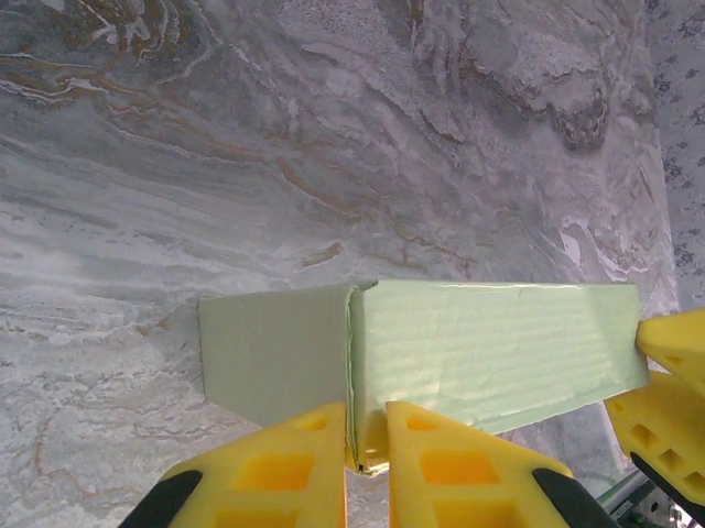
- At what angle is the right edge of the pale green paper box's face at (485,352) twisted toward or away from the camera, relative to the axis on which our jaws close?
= away by 36 degrees
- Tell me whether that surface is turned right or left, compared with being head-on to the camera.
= right
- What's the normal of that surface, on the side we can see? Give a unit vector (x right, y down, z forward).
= x=0.57, y=-0.11, z=-0.81
